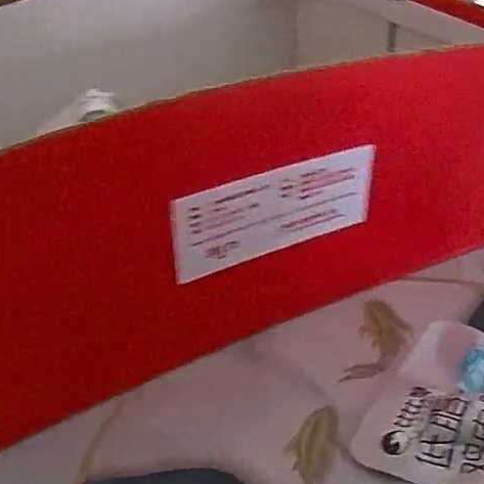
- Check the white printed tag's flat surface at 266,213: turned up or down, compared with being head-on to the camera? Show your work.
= Normal (right, down, forward): x=0.50, y=0.49, z=-0.72
Result: Down.
